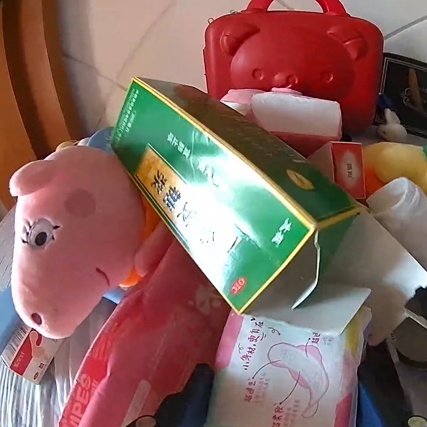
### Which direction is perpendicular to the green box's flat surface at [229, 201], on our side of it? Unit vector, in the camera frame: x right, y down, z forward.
x=-0.66, y=0.01, z=-0.75

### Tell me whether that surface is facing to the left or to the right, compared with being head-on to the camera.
Left.

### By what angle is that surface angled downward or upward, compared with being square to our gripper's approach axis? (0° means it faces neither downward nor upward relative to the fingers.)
Down by 3°.

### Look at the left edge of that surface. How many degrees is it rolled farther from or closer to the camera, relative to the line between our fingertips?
Farther by 29°.

